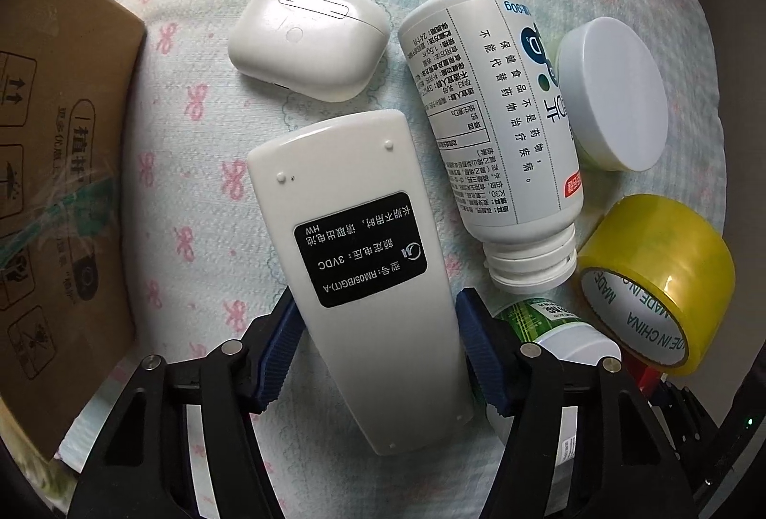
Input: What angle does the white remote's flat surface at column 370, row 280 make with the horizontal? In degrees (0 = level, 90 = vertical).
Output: 5 degrees
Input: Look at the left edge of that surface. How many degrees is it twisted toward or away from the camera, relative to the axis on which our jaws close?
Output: Toward by 10 degrees
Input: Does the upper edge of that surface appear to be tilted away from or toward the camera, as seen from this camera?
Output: Toward
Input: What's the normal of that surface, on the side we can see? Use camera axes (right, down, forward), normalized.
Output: (0.19, 0.27, -0.94)
